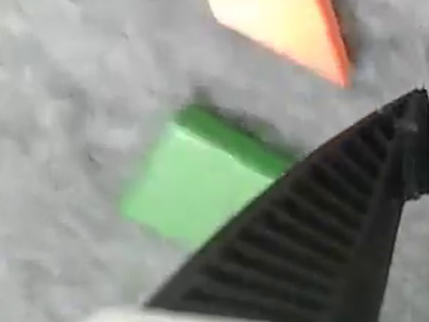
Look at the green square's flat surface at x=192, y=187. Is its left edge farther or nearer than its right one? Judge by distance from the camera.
farther
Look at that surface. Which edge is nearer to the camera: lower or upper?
upper
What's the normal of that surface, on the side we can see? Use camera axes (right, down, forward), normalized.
(-0.34, 0.51, -0.79)
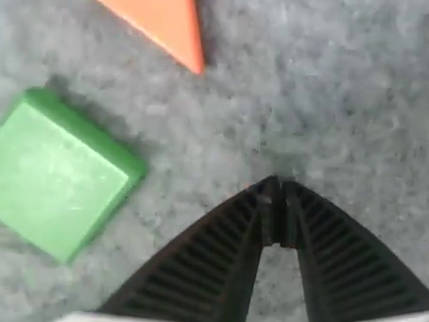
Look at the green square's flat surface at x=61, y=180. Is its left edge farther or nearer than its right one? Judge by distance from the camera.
farther
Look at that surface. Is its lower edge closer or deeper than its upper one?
deeper
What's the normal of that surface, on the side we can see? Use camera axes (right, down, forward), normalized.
(-0.17, 0.28, -0.95)
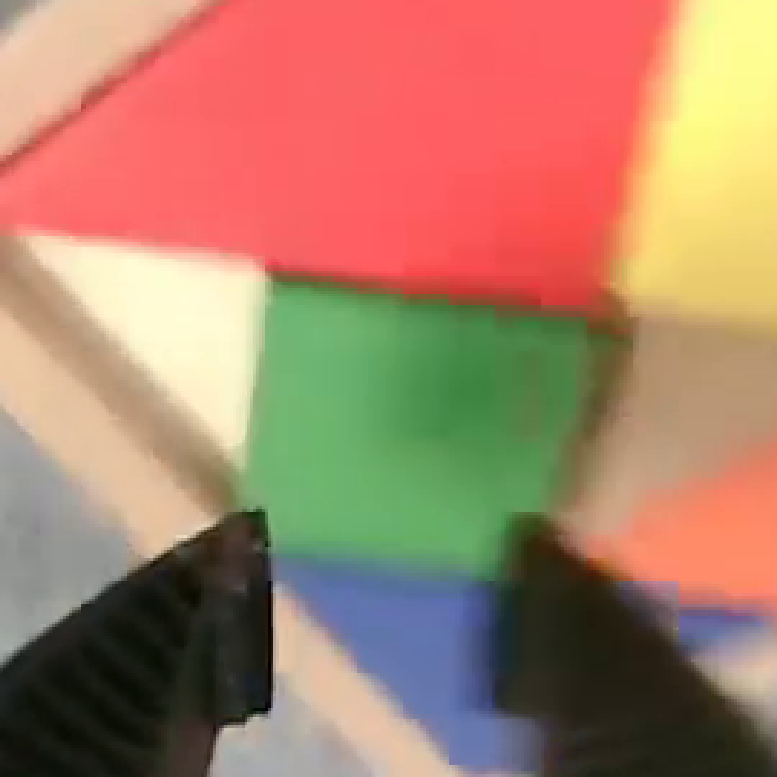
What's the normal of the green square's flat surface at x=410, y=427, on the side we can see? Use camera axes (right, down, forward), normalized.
(-0.02, 0.50, -0.87)
